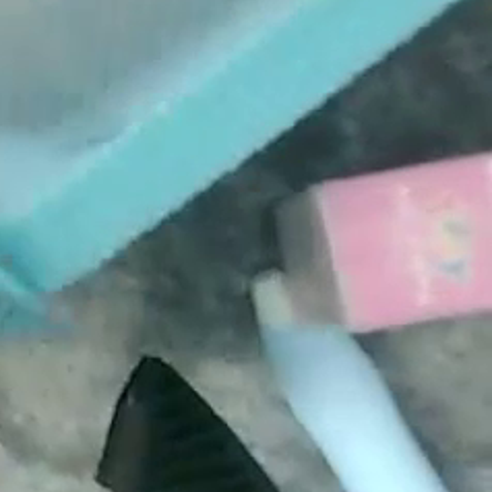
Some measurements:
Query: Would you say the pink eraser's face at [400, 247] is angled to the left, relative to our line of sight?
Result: No
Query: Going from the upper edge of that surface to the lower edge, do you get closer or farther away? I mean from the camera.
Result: Farther away
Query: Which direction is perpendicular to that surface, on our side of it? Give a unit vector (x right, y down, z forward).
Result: [0.26, 0.28, -0.93]
